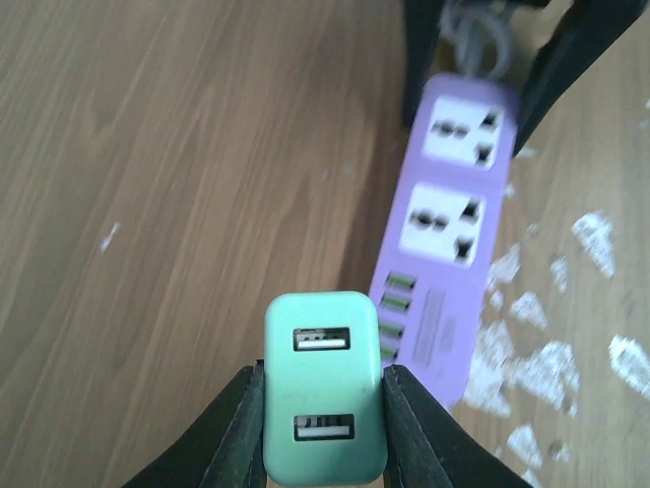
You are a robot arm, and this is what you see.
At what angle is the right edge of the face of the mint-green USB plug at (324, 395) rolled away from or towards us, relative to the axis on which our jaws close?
1 deg towards
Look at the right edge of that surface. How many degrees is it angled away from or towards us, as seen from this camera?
1 deg towards
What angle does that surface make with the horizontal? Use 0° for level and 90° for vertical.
6 deg
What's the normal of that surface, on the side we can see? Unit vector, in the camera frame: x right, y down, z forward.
(-0.02, -0.34, -0.94)
